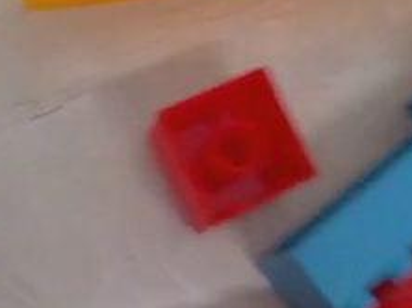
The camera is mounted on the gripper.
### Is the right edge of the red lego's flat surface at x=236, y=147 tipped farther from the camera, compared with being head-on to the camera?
yes

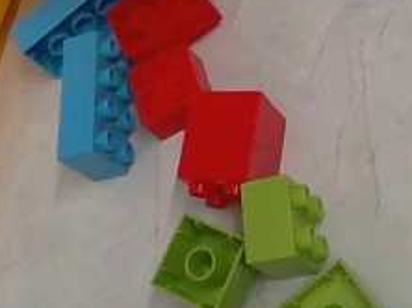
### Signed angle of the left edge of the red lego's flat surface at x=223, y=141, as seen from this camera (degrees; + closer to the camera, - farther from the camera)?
-24

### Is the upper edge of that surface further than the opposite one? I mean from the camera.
yes

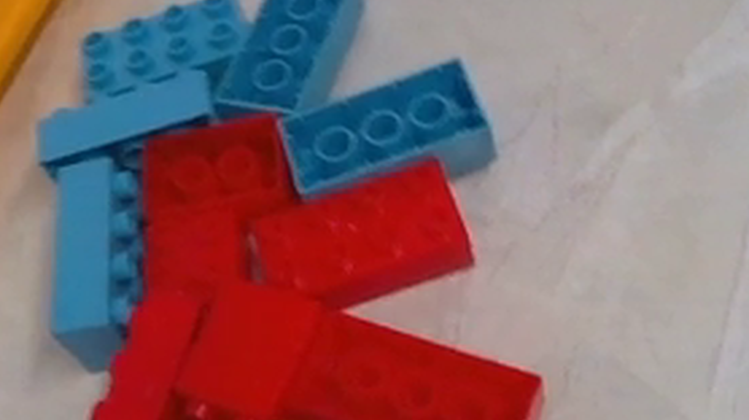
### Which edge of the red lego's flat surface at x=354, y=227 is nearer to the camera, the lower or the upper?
the lower edge

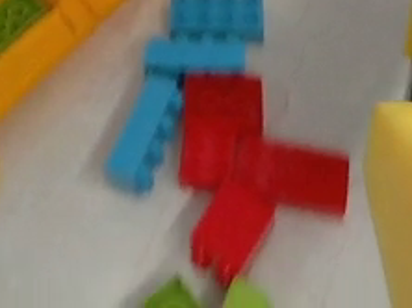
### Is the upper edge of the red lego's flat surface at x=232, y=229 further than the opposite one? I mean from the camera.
yes

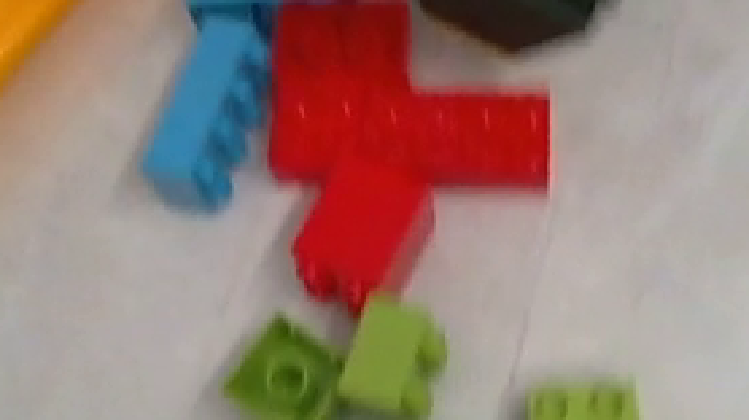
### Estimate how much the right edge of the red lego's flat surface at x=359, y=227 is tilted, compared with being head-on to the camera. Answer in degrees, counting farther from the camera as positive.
-9

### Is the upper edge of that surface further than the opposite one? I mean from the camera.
yes

